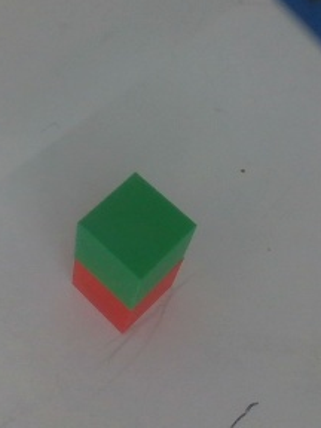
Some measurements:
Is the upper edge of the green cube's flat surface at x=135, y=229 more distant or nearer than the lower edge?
More distant.

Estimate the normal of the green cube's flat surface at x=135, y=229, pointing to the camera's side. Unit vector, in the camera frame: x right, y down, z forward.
x=0.10, y=-0.31, z=-0.95

